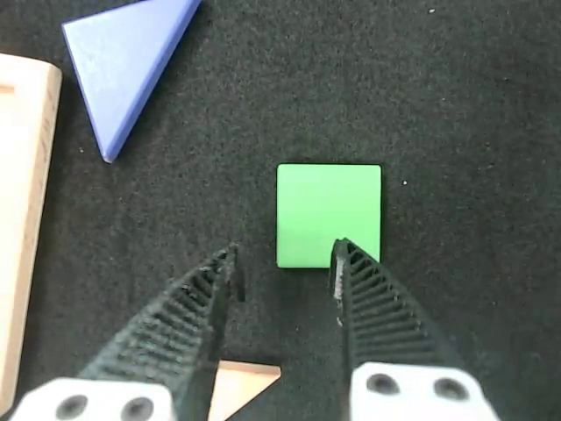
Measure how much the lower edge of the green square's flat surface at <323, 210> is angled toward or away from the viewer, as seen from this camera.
1° away
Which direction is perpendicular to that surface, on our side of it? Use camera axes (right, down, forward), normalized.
[0.05, 0.02, -1.00]
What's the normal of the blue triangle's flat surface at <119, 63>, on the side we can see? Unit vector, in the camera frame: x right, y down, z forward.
[0.06, 0.04, -1.00]
